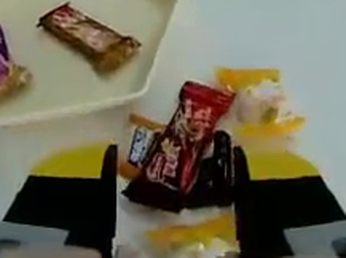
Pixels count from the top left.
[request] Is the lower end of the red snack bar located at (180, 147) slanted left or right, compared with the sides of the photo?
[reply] Left
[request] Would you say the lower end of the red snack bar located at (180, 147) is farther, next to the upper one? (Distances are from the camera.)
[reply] No
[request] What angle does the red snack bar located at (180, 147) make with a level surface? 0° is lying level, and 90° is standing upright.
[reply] 1 degree
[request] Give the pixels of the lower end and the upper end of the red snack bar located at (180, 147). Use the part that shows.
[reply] (148, 209) and (211, 84)
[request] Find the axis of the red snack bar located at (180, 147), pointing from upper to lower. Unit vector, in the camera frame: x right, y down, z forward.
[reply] x=-0.41, y=0.80, z=-0.45
